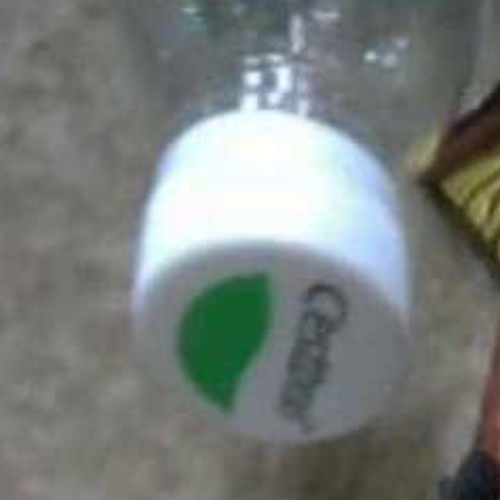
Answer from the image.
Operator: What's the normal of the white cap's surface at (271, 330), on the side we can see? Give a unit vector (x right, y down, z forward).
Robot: [-0.11, 0.67, -0.73]
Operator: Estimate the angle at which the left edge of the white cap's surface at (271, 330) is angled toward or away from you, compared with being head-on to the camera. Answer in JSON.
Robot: {"direction": "away", "degrees": 7}
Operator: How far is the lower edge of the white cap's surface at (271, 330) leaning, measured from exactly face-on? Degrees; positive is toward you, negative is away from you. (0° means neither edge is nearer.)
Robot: -45
